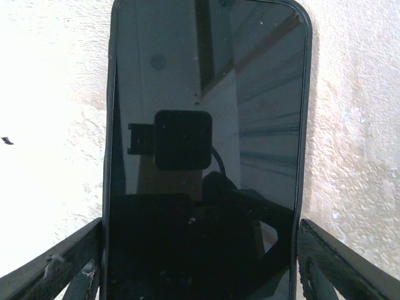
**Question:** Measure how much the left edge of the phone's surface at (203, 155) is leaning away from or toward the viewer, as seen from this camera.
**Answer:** toward by 5°

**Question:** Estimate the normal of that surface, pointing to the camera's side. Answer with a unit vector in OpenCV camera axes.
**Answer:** (0.08, 0.01, -1.00)

